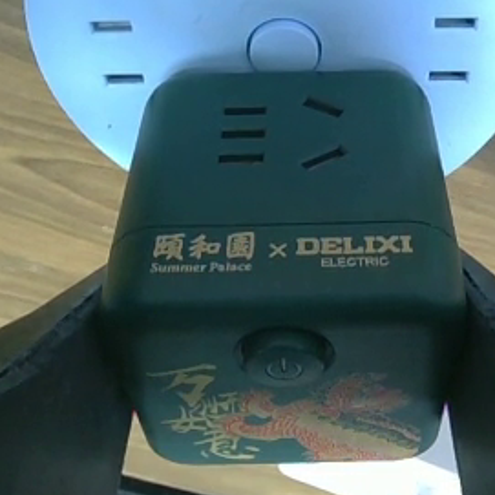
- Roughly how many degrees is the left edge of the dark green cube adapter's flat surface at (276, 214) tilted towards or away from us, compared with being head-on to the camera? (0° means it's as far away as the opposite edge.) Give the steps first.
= Normal (right, down, forward): (-0.10, -0.60, -0.80)
Result: away by 5°
